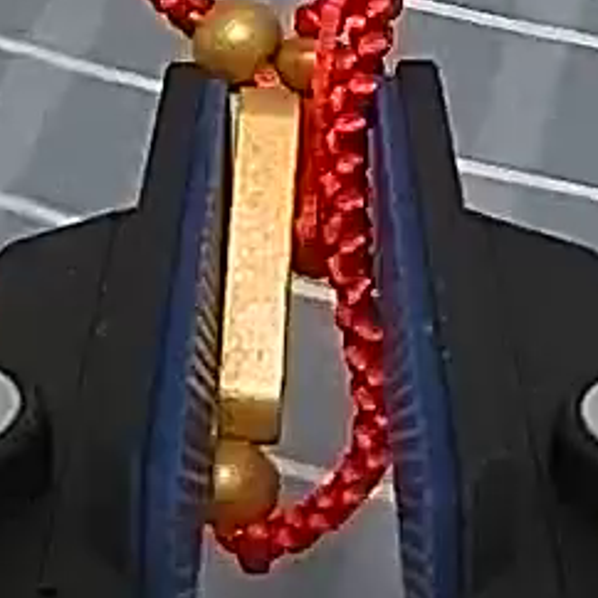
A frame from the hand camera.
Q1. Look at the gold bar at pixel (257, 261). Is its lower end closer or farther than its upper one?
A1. closer

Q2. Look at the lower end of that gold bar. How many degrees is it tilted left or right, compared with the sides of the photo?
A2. 3 degrees left

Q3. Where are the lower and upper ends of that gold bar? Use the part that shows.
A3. (249, 444) and (267, 77)

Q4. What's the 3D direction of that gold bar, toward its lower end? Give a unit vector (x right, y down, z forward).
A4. [-0.04, 0.97, -0.22]

